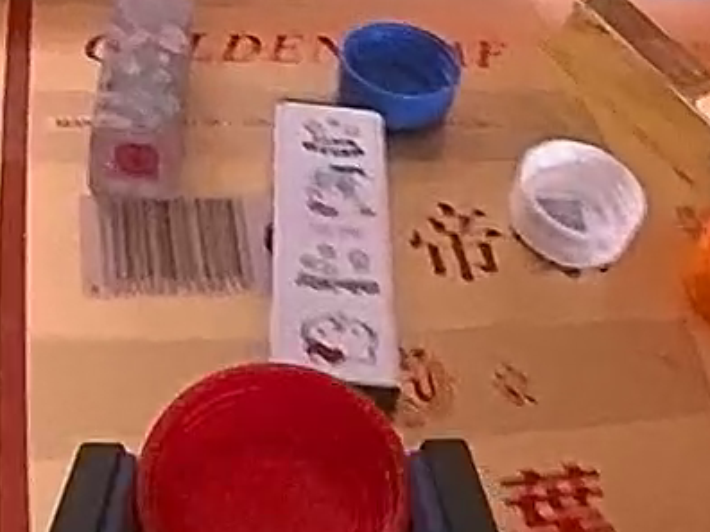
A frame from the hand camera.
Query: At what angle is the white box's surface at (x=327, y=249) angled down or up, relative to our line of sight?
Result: up by 41°
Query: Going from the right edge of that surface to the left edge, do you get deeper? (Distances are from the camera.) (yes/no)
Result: no
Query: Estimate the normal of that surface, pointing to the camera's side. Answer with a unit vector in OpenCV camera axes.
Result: (0.19, -0.63, -0.75)
